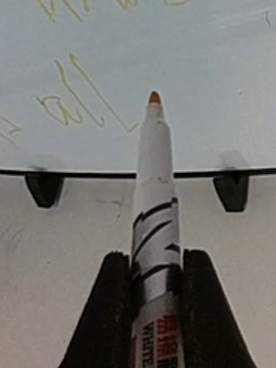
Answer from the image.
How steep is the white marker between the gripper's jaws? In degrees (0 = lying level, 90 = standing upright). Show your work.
Ends: upper (157, 91); lower (156, 367)
Axis, lower to upper (right, down, forward): x=0.03, y=-0.70, z=0.71
Up: x=-0.43, y=-0.33, z=-0.84
Result: 22 degrees.

